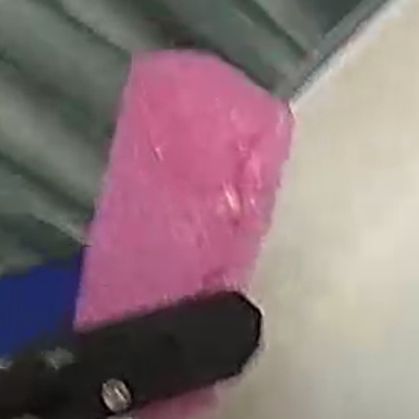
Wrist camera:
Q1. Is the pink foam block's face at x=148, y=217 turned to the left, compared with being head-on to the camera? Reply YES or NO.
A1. YES

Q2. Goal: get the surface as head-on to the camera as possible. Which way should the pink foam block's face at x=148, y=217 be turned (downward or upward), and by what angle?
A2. Turn it upward by 5 degrees.

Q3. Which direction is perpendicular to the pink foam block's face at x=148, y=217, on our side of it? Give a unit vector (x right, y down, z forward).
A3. (-0.79, 0.04, -0.61)

